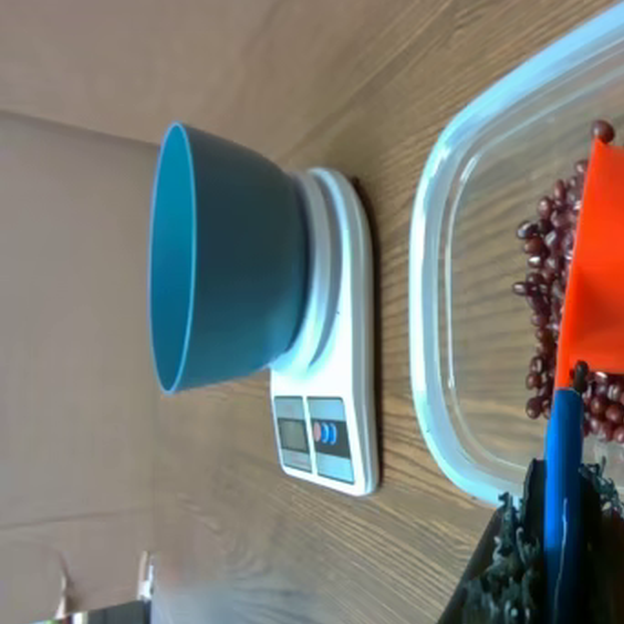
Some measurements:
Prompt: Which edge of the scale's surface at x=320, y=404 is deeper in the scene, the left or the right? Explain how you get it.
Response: Normal (right, down, forward): x=-0.93, y=0.07, z=-0.35
Result: The left edge.

